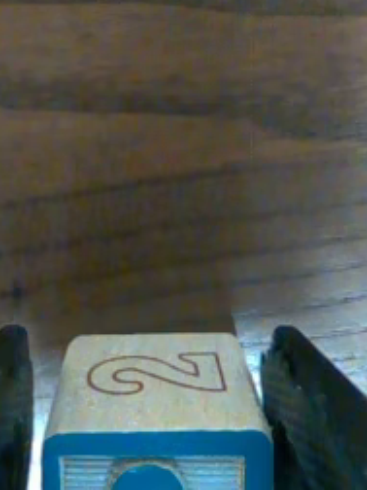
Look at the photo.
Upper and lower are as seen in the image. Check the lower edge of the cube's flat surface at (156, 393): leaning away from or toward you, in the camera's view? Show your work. Normal (right, down, forward): (-0.02, -0.97, -0.24)
Result: toward
